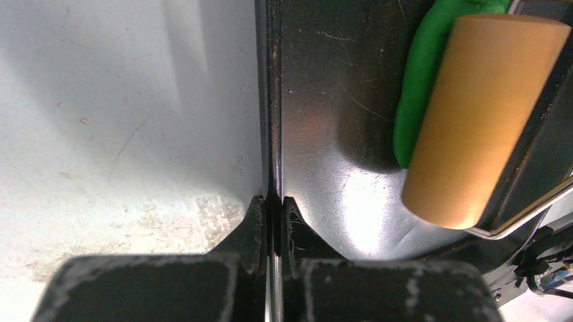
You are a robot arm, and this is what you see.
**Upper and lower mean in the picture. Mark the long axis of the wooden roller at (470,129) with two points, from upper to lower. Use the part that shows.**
(515,15) and (433,223)

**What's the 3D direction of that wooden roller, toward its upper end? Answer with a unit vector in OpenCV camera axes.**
x=0.08, y=-0.89, z=-0.45

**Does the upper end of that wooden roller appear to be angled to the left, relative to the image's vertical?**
no

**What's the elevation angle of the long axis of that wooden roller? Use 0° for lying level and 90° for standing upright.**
2°

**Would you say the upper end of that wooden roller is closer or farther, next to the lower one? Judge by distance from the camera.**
closer

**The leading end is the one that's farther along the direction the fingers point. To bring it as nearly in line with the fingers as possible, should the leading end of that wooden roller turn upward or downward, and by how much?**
turn it 68° down

